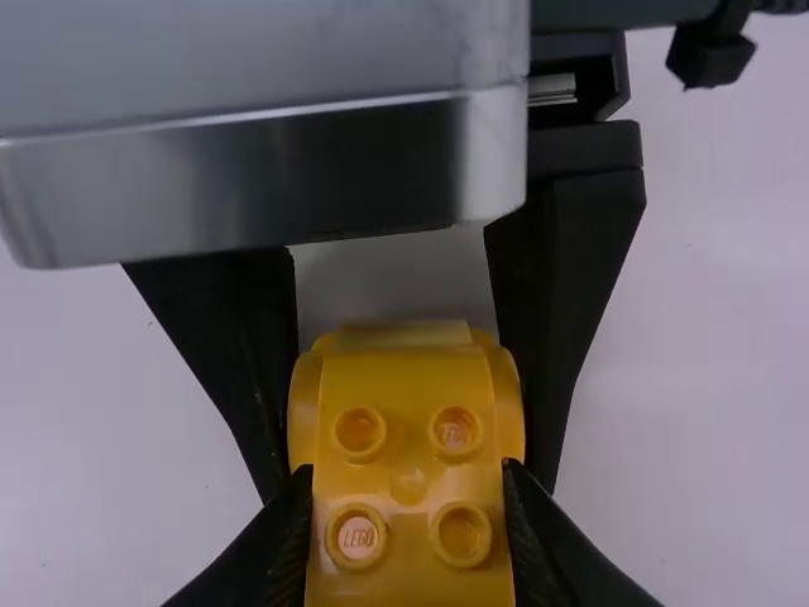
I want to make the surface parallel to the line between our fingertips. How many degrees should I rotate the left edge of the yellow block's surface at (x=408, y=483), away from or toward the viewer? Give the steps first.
Normal (right, down, forward): [0.01, -0.46, -0.89]
Line between the fingertips: [1.00, -0.01, -0.01]
Result: turn it 1° away from the viewer
